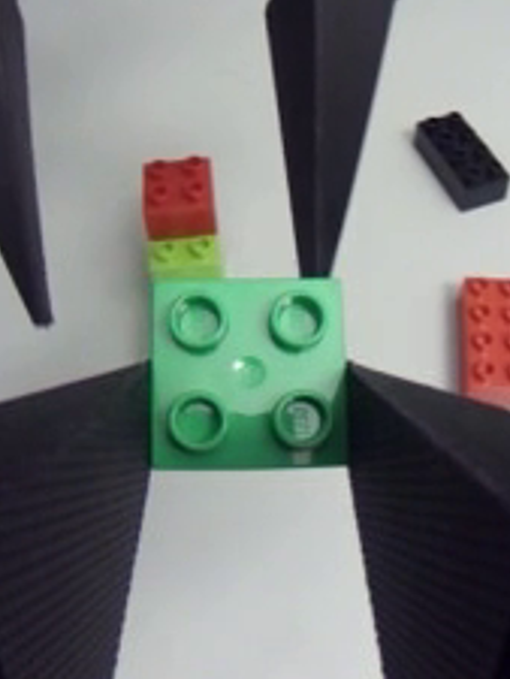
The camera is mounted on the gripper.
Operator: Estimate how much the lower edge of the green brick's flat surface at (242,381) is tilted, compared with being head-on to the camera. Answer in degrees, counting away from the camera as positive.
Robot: -2
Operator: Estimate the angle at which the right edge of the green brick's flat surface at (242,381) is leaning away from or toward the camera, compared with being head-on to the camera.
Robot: 1 degree toward.
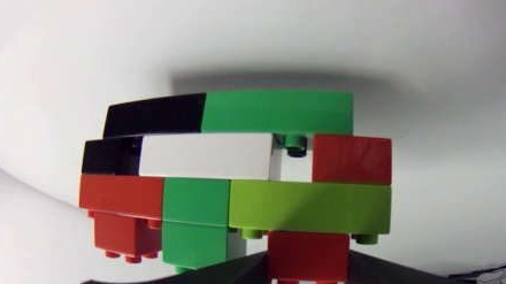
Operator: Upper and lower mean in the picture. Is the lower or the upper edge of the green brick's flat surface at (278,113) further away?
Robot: Upper.
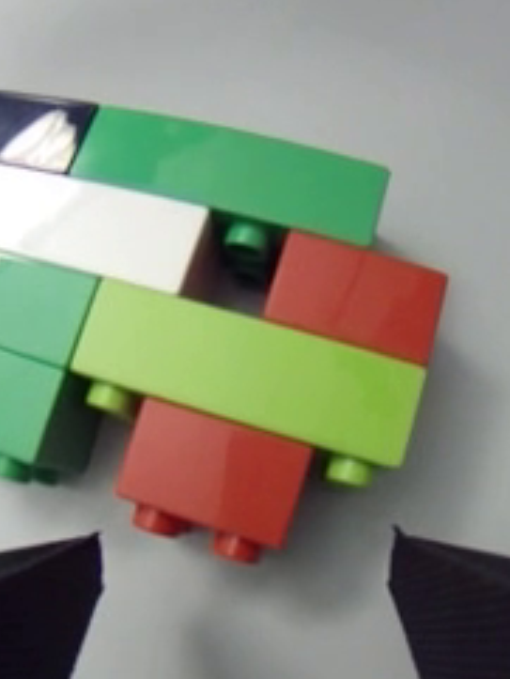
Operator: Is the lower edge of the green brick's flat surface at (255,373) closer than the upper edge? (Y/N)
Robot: Y
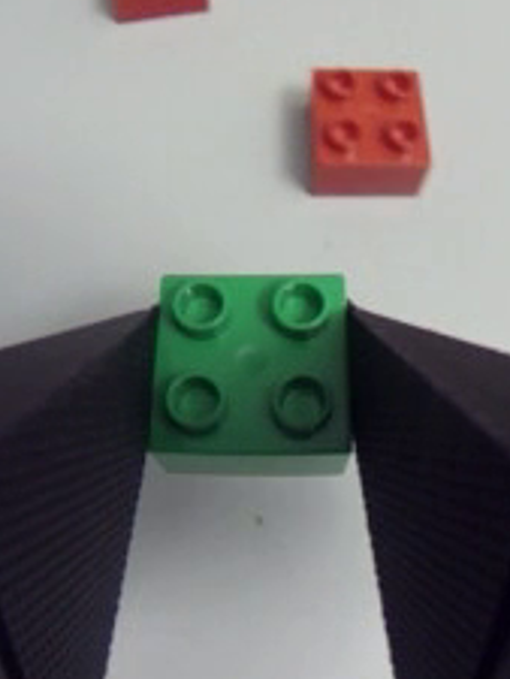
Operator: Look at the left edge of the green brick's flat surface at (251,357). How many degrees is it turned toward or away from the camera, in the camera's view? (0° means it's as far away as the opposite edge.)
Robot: 3 degrees away.
